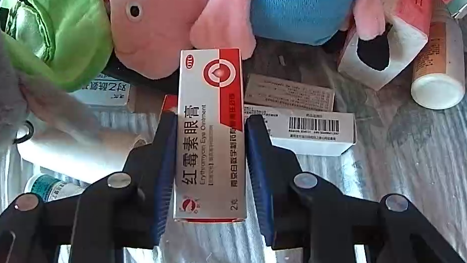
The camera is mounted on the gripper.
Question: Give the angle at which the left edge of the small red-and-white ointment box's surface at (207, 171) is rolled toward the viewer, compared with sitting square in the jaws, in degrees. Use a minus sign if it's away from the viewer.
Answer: -4

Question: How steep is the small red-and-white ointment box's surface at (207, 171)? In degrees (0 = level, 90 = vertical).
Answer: 8°

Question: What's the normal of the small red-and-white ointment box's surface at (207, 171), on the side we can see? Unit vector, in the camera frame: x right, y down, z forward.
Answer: [0.01, -0.17, -0.99]

